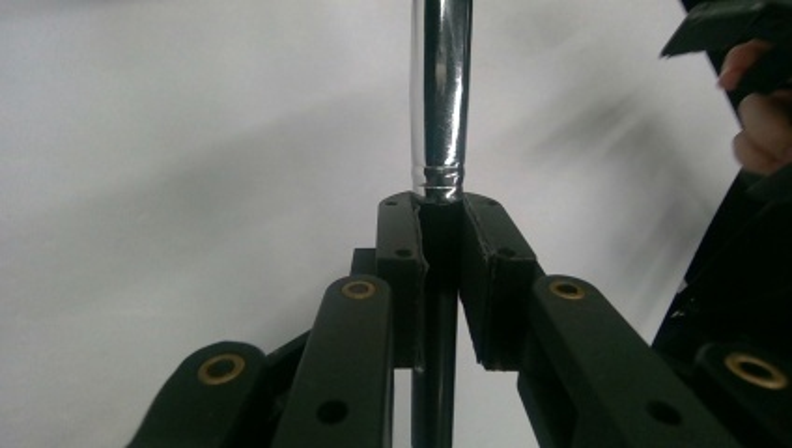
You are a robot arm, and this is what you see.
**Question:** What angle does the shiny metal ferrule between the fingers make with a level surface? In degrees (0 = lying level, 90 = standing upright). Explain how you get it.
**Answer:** Ends: upper 444,0; lower 436,202
Axis, lower to upper (right, down, forward): x=0.02, y=-0.99, z=-0.16
Up: x=0.53, y=-0.20, z=-0.83
Result: 20 degrees

